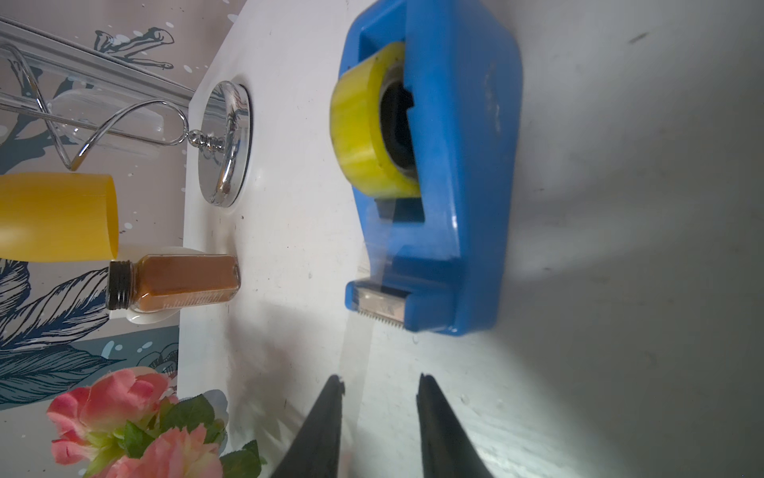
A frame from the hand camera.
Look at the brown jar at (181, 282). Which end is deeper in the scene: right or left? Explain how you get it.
Ends: right (240, 278); left (106, 288)
Axis, left to right (right, down, forward): x=0.71, y=0.02, z=0.71
Result: Right.
